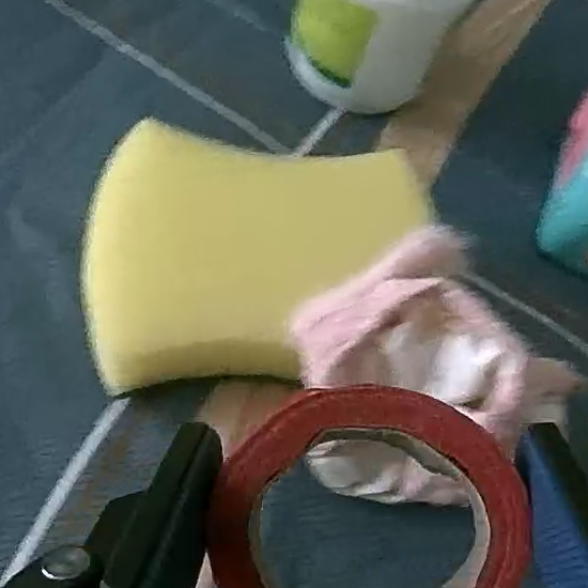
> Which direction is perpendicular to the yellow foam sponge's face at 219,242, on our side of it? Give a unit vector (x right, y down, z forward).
[0.22, -0.39, -0.89]
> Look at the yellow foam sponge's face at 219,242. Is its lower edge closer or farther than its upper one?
closer
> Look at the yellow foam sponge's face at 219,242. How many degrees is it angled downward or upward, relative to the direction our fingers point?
up by 42°
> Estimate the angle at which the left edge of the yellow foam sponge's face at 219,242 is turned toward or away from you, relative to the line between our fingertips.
toward by 17°
